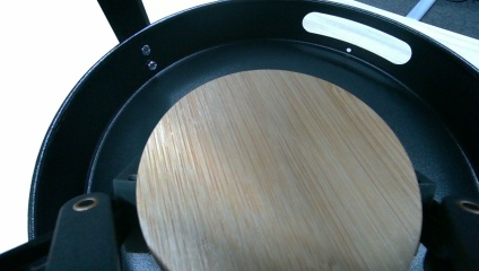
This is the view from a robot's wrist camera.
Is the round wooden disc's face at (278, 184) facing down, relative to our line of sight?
No

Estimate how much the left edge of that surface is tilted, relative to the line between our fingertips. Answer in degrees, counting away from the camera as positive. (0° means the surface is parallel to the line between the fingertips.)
1

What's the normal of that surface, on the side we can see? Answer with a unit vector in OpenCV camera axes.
[0.00, -0.52, -0.85]

